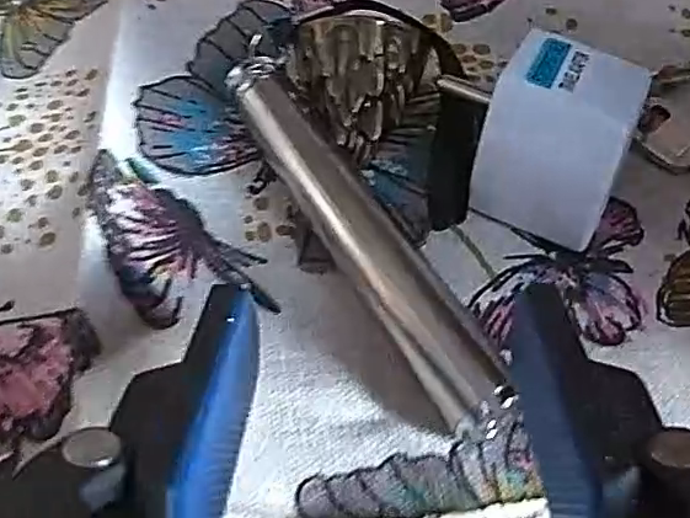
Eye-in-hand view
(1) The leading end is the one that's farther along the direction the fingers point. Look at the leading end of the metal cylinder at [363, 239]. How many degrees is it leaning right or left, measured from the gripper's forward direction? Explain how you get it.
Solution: Ends: upper [240, 65]; lower [490, 410]
Axis, lower to upper (right, down, forward): [-0.49, -0.71, 0.51]
Fingers: [0.04, -0.44, 0.90]
Result: left by 34 degrees
